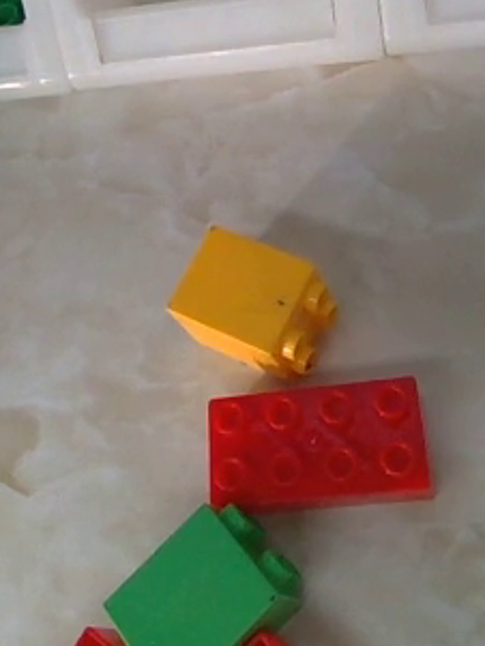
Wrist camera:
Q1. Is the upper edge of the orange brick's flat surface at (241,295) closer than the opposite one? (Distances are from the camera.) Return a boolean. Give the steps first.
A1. Normal (right, down, forward): x=-0.26, y=-0.34, z=-0.90
Result: False

